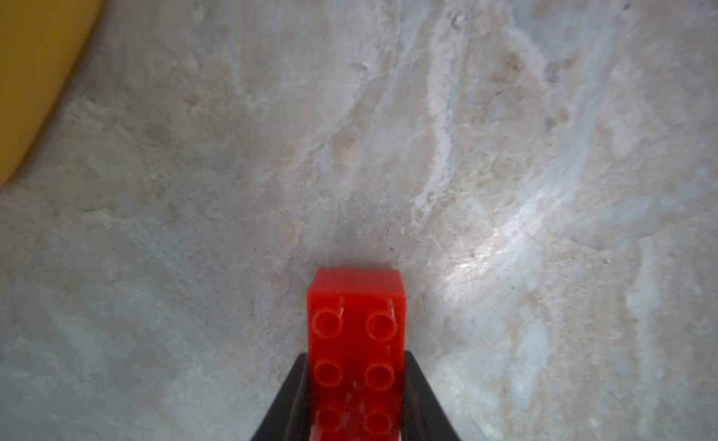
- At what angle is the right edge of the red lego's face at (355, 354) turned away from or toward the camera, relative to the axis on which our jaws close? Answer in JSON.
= {"direction": "toward", "degrees": 4}
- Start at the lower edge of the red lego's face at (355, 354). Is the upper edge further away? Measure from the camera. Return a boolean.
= false
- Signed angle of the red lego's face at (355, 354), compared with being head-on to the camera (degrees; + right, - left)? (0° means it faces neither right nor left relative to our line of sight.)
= -3
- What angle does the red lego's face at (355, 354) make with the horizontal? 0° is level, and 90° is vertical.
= 4 degrees
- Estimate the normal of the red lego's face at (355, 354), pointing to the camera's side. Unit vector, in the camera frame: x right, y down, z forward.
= [-0.03, 0.11, -0.99]
